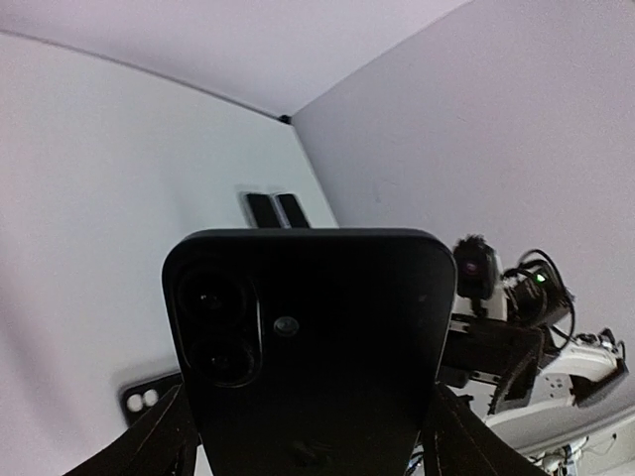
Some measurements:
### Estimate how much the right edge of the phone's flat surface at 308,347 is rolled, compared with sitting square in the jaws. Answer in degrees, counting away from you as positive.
1

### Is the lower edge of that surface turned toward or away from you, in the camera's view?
Away

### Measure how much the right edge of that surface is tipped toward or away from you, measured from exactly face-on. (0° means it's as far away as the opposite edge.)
1° away

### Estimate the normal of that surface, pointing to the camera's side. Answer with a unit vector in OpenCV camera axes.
(0.04, 0.28, -0.96)

